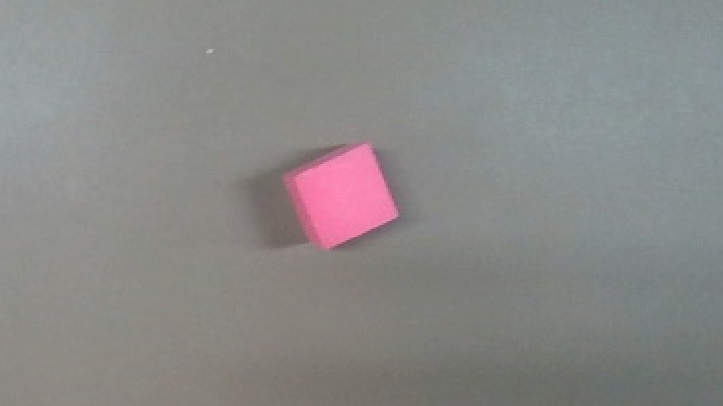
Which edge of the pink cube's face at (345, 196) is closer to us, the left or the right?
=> The left edge.
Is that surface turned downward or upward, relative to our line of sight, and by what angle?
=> Downward by 3°.
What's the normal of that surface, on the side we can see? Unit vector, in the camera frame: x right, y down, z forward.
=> (0.21, 0.06, -0.98)
